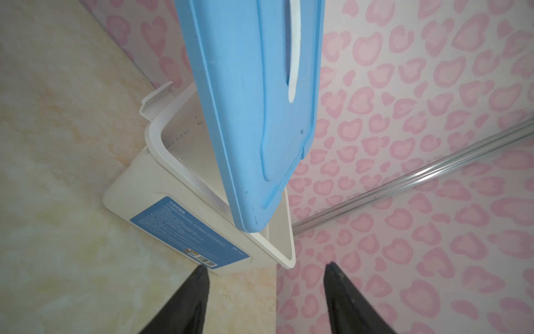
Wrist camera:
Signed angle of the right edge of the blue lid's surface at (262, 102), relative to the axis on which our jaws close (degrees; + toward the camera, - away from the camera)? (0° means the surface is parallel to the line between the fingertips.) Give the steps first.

Normal (right, down, forward): (0.89, 0.20, -0.42)
Line between the fingertips: (1.00, 0.00, 0.02)
Result: -61

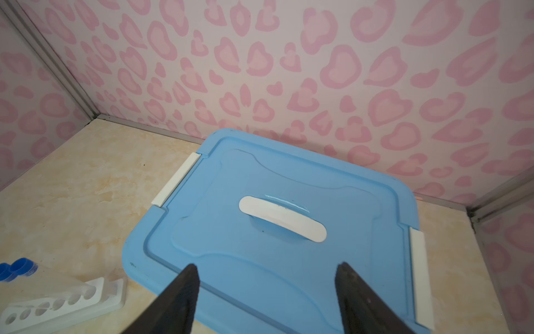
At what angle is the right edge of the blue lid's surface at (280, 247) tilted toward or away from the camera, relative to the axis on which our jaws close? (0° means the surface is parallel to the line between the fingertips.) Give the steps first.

Normal (right, down, forward): (0.01, -0.62, -0.78)
Line between the fingertips: (1.00, 0.00, 0.02)
Result: 0°

